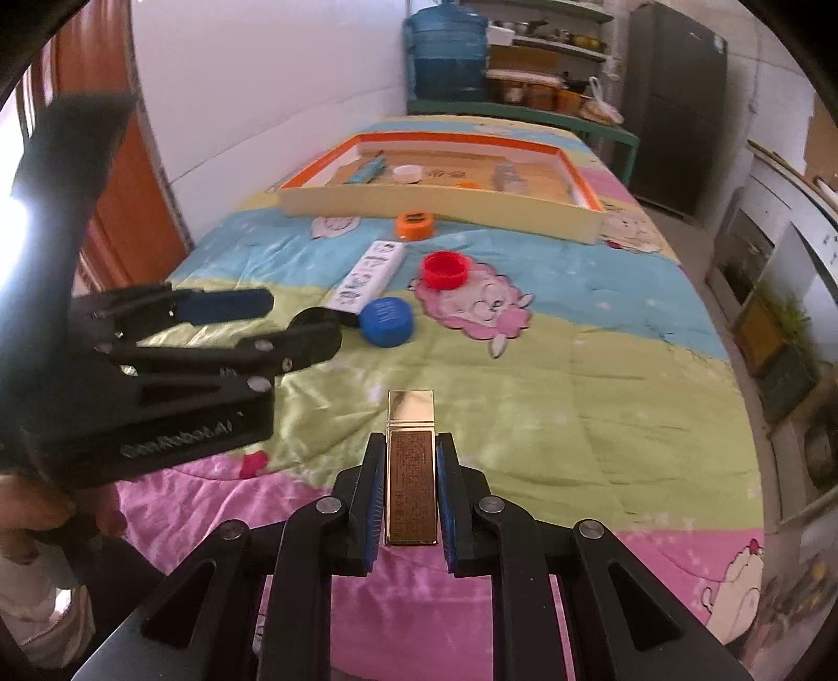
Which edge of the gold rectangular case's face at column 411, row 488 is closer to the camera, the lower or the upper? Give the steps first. Normal (right, down, forward): [-0.07, -0.66, -0.75]
Result: Lower
